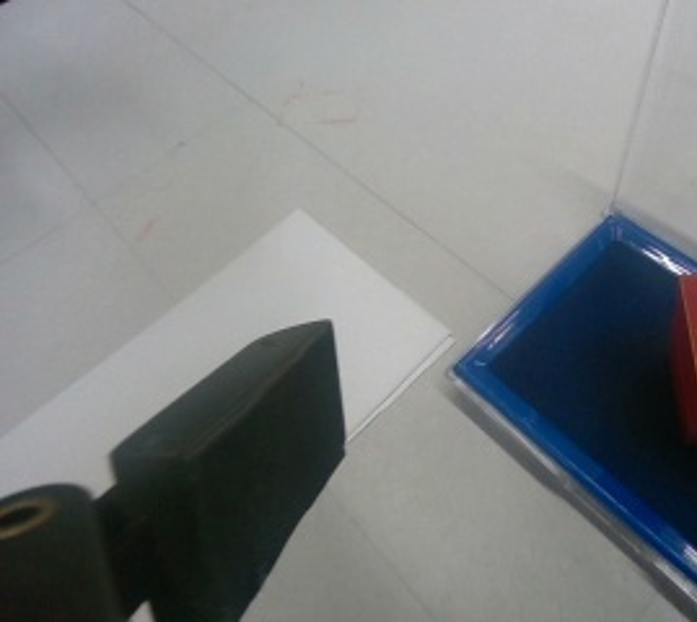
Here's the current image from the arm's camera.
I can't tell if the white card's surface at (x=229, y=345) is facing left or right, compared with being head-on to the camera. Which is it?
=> left
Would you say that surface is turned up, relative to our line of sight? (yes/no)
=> yes
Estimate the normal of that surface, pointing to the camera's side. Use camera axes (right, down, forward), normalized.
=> (-0.41, -0.50, -0.76)
